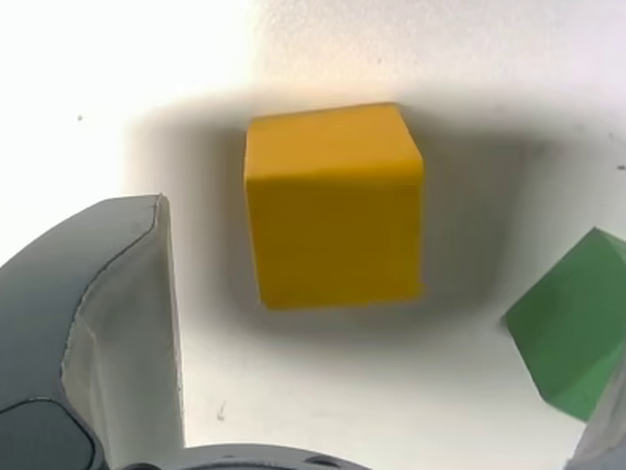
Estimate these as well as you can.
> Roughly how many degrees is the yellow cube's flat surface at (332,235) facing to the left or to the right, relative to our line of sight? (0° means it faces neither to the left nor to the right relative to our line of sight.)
7 degrees right
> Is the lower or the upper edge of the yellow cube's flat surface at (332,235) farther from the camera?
lower
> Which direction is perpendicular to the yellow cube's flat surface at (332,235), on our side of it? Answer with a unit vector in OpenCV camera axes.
(0.09, 0.50, -0.86)
